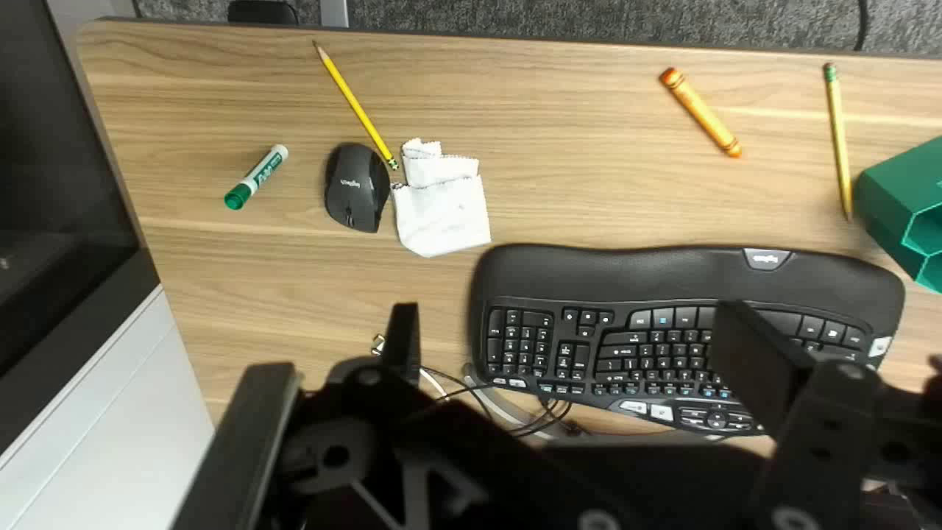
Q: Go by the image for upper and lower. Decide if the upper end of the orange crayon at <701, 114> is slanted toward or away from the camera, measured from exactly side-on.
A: toward the camera
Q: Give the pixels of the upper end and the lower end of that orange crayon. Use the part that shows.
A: <665, 70> and <738, 158>
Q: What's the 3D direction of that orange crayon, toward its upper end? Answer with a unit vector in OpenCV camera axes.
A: (-0.72, -0.62, -0.30)
